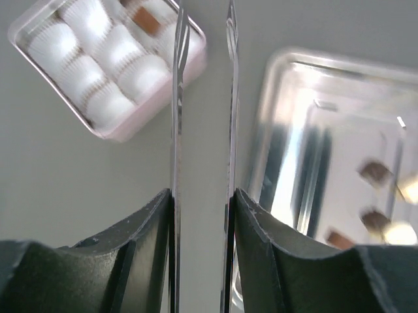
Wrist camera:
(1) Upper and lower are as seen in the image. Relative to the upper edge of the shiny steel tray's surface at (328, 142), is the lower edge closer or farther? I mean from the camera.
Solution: closer
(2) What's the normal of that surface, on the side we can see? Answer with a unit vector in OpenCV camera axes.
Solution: [-0.03, -0.08, -1.00]
